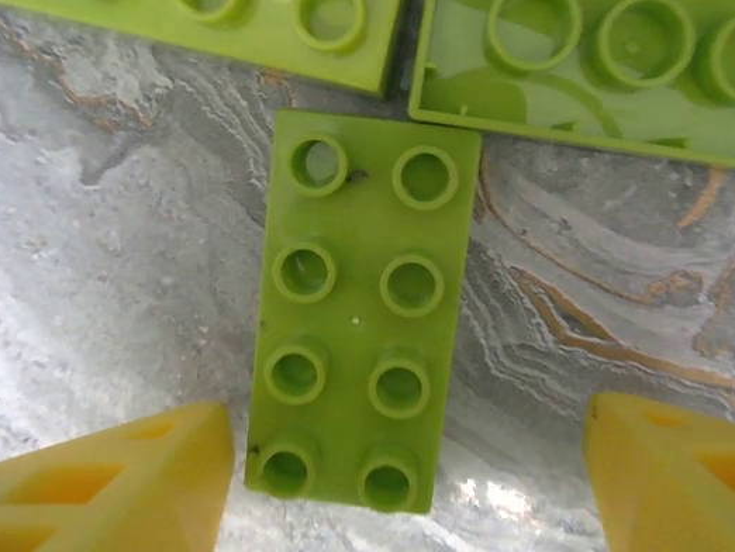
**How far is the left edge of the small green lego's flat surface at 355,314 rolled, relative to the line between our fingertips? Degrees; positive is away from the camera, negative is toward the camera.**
3

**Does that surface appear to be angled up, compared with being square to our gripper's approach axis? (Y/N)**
Y

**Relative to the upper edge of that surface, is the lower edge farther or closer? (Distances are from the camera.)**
Farther

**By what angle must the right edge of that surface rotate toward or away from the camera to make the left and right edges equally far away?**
Turn it 8 degrees away from the camera

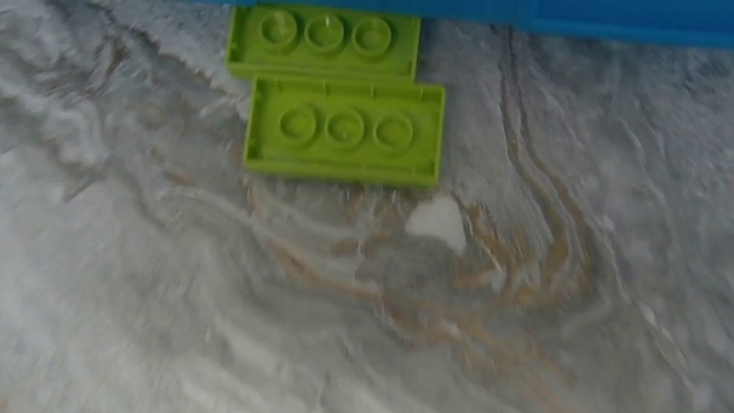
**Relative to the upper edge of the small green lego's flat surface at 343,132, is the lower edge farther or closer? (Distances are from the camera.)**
Closer

